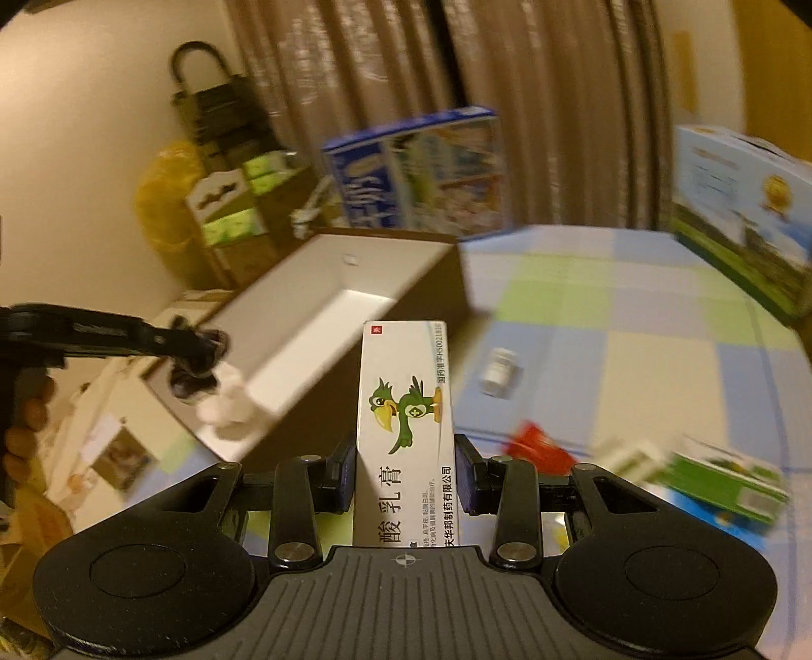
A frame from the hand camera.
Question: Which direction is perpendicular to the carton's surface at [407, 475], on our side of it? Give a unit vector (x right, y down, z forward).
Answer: (-0.01, -0.53, -0.85)

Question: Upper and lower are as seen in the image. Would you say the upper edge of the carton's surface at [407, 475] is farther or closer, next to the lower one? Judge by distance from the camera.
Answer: farther

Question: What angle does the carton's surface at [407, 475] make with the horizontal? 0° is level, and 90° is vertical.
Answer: 23 degrees

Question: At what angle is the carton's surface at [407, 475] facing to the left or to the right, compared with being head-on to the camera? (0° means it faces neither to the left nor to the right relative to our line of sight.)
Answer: 0 degrees

